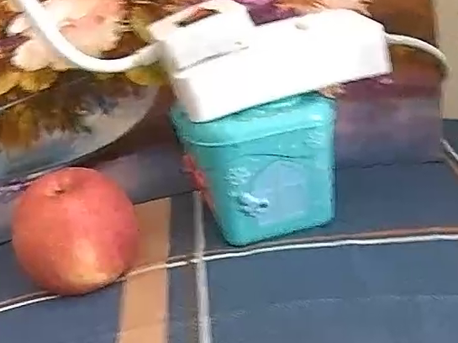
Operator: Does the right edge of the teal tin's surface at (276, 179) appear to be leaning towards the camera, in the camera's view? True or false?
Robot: false
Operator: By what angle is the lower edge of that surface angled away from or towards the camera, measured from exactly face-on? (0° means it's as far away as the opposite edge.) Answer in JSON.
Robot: {"direction": "away", "degrees": 30}
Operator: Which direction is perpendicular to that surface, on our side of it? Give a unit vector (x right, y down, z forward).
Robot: x=0.28, y=0.45, z=-0.85
